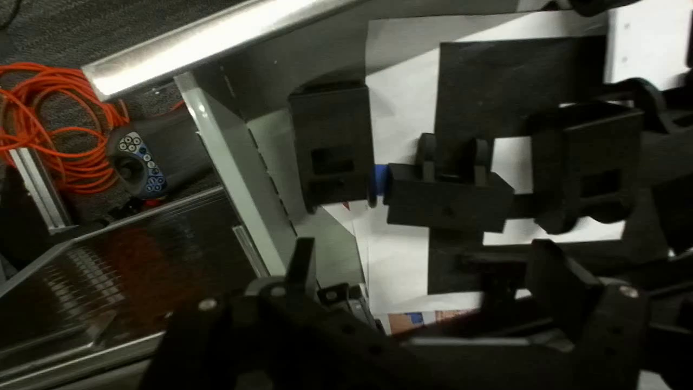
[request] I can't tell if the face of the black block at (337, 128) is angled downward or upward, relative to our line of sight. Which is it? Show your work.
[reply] Normal (right, down, forward): (0.02, 0.35, -0.94)
Result: Down.
